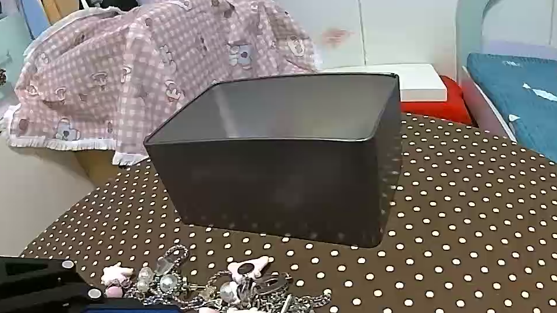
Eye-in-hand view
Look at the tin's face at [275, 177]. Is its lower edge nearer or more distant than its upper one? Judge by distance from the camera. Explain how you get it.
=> Normal (right, down, forward): x=-0.38, y=0.54, z=-0.75
Result: More distant.
